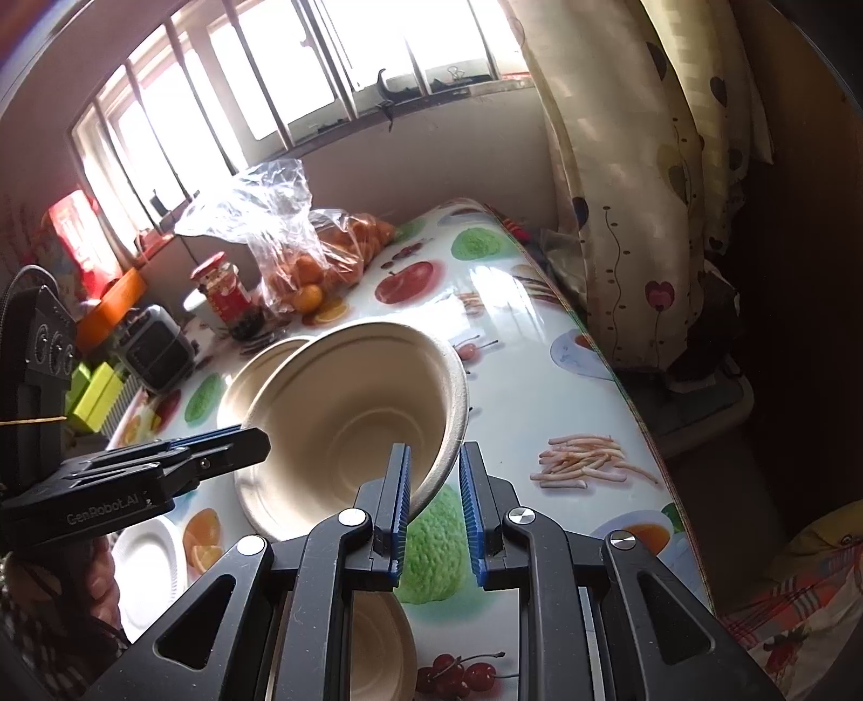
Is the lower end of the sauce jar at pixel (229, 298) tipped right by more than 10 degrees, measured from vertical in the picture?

yes

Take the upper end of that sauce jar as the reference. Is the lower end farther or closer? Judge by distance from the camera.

farther

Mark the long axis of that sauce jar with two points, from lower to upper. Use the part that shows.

(252, 336) and (207, 259)

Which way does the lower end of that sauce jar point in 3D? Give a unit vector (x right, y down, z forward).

(0.25, 0.75, 0.61)

